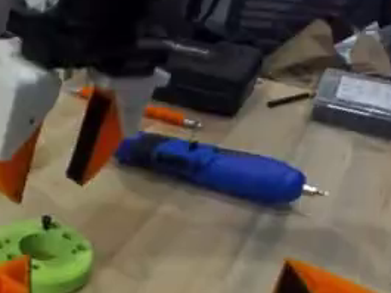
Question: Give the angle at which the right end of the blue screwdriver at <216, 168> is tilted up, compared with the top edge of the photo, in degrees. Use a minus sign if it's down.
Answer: -15

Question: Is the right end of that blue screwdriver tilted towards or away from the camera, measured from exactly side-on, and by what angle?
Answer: 7 deg towards the camera

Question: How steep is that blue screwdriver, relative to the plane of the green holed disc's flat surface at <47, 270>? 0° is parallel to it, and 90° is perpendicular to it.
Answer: 2 deg

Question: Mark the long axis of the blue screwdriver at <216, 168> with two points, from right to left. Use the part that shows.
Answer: <325, 197> and <118, 142>

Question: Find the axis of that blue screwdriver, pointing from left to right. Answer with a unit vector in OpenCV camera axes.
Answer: (0.95, 0.27, -0.17)

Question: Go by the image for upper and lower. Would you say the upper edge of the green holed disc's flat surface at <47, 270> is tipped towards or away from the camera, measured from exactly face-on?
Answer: away from the camera

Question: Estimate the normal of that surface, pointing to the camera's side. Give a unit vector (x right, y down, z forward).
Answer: (0.21, -0.89, -0.41)

